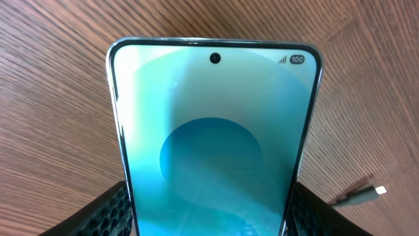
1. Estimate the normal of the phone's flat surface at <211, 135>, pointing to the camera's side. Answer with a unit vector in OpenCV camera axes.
x=-0.01, y=0.36, z=-0.93
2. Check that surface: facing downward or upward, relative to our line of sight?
Down.
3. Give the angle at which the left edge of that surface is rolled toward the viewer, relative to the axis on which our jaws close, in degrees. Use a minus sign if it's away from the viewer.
0
